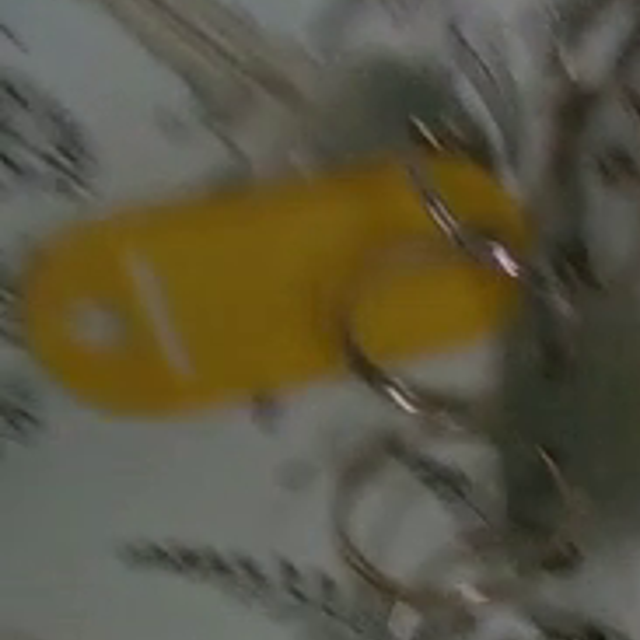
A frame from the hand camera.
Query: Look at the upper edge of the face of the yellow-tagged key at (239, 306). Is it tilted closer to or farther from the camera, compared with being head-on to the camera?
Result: closer to the camera
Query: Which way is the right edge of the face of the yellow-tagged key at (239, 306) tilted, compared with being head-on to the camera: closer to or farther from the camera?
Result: closer to the camera
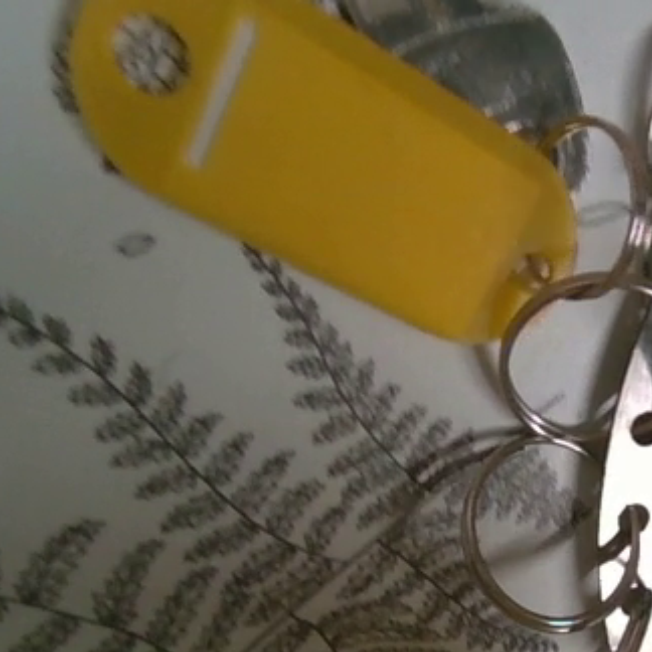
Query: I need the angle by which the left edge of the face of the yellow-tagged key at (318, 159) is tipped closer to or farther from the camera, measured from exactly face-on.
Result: 3° farther from the camera
